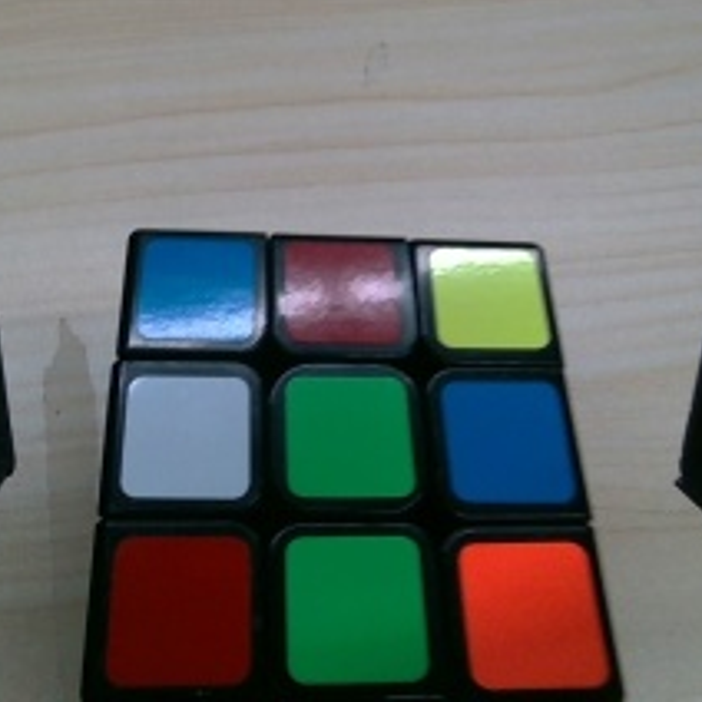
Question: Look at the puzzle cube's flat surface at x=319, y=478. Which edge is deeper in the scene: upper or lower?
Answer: Upper

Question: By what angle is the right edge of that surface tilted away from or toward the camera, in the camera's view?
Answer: 6 degrees away

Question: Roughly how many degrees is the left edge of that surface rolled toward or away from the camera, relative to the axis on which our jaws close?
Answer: 3 degrees toward

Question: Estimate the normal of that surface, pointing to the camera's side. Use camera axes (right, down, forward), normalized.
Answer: [0.13, -0.38, -0.91]

